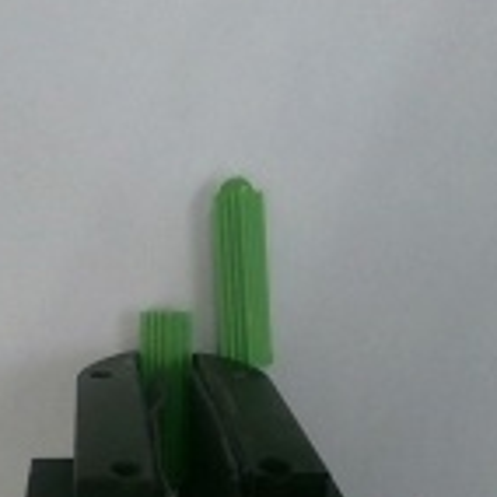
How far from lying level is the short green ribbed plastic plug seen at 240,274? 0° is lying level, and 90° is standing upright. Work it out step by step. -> Ends: upper 237,179; lower 244,367
Axis, lower to upper (right, down, forward): [-0.06, -1.00, 0.01]
Up: [0.20, -0.05, -0.98]
Result: 2°
